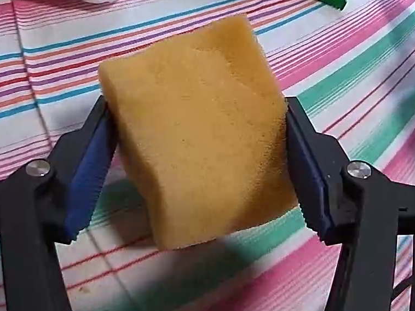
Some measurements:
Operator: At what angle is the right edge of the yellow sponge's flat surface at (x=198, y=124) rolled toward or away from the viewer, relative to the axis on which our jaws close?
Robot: 9° away from the viewer
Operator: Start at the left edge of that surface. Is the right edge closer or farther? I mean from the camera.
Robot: Farther
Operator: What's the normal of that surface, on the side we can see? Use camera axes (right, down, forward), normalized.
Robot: x=0.20, y=-0.05, z=-0.98
